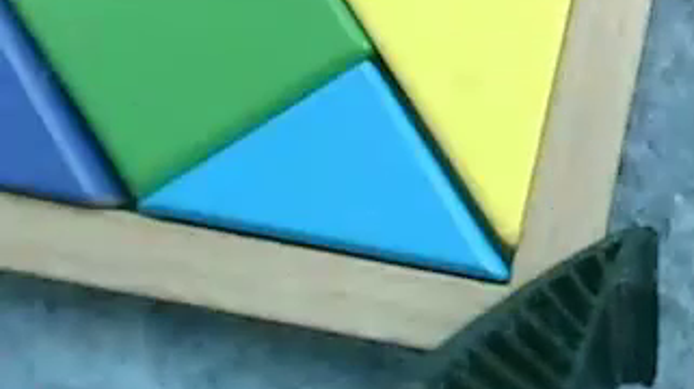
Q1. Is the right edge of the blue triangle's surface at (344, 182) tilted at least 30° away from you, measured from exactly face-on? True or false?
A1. False.

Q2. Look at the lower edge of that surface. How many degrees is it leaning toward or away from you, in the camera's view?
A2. 2° toward.

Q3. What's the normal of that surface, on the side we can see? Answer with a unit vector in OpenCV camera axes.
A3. (-0.29, -0.03, -0.96)

